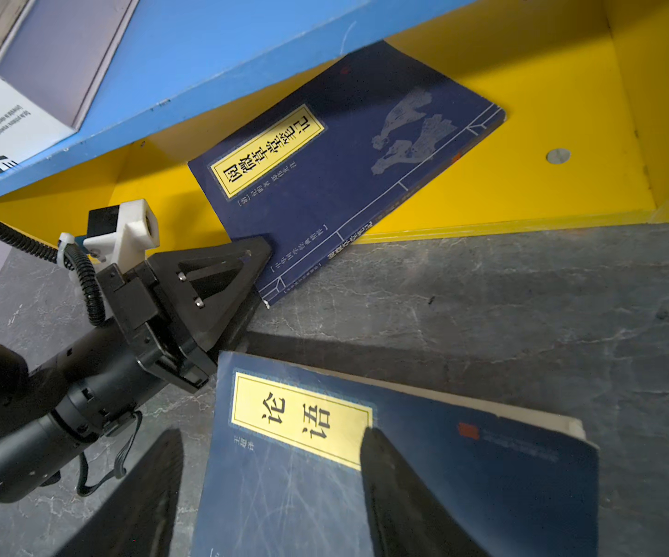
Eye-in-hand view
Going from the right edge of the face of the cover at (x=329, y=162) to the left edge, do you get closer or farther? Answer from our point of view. farther
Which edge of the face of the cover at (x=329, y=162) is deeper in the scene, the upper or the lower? upper
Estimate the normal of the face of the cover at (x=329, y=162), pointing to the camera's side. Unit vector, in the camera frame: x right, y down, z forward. x=-0.25, y=-0.33, z=-0.91
